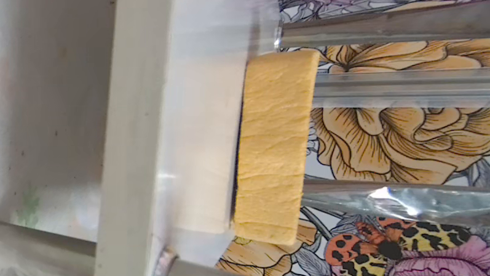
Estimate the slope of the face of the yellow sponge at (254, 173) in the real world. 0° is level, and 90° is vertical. 83°
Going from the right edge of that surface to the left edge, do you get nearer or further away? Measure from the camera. further away
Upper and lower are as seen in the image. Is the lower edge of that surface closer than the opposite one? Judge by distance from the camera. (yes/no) no
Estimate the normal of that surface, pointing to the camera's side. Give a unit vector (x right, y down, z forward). [-0.20, 0.12, -0.97]
